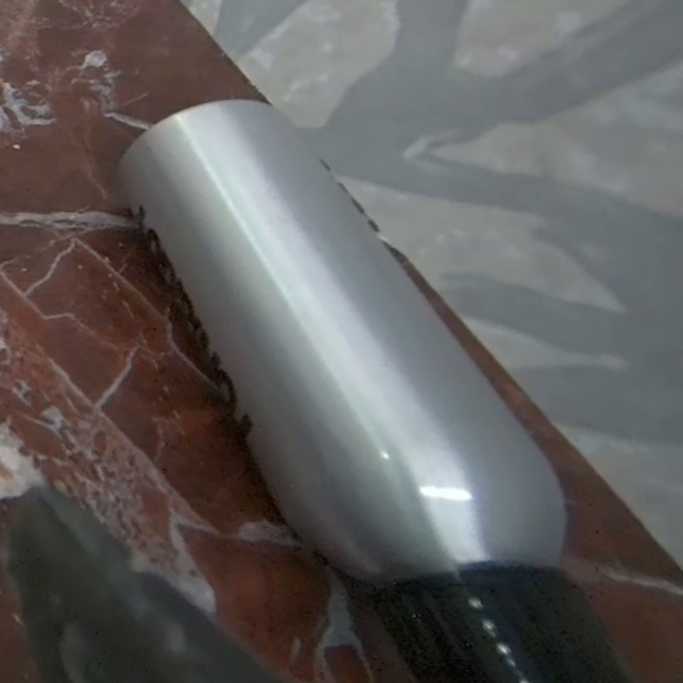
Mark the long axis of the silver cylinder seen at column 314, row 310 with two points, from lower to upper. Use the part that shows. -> column 476, row 575 and column 190, row 108
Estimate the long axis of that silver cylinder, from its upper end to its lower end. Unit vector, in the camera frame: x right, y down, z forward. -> (0.37, 0.86, -0.35)
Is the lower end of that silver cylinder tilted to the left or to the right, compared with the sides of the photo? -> right
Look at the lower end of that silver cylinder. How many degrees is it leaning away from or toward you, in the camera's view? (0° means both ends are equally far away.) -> 24 degrees toward
